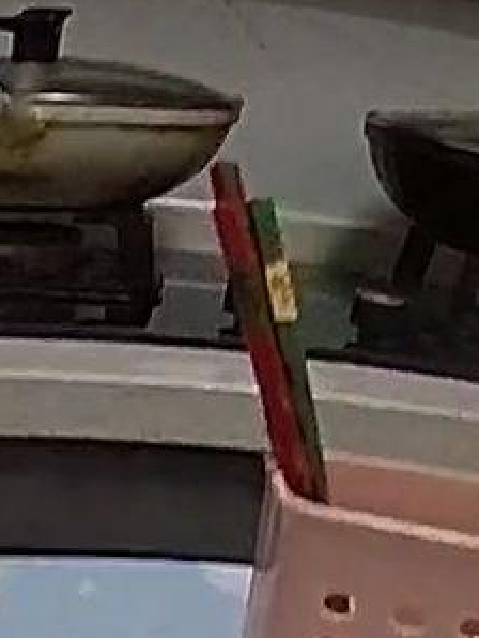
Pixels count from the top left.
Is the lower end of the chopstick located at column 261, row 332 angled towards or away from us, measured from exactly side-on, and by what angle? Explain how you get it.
Ends: lower column 303, row 503; upper column 216, row 163
Axis, upper to lower (right, down, forward): [0.23, 0.97, 0.09]
Result: Away from us by 6°.
